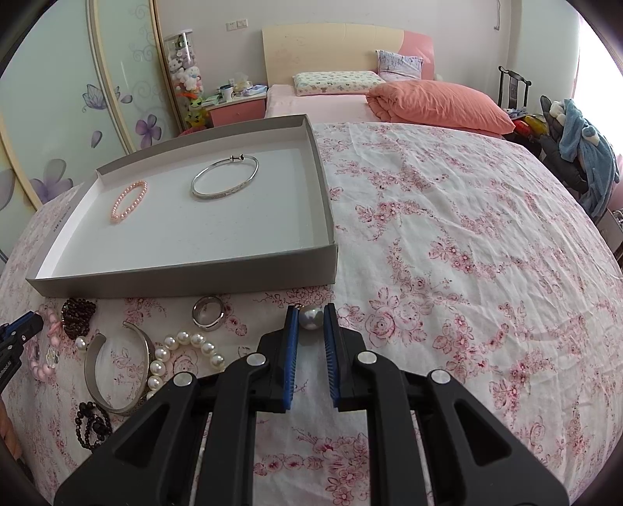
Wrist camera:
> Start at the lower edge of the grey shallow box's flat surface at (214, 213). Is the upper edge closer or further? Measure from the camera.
further
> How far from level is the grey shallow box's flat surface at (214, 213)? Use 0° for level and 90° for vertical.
1 deg
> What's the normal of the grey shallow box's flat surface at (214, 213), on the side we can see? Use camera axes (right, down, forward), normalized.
x=-0.05, y=-0.61, z=-0.79
